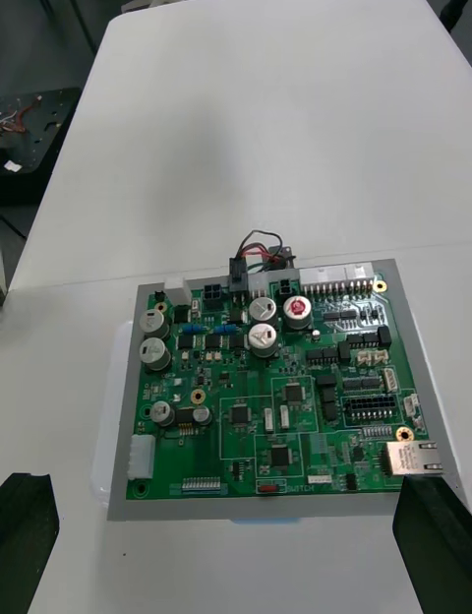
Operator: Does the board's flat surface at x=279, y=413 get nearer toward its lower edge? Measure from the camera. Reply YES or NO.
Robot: YES
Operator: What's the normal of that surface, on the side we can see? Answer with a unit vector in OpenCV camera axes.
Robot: [-0.16, -0.50, -0.85]
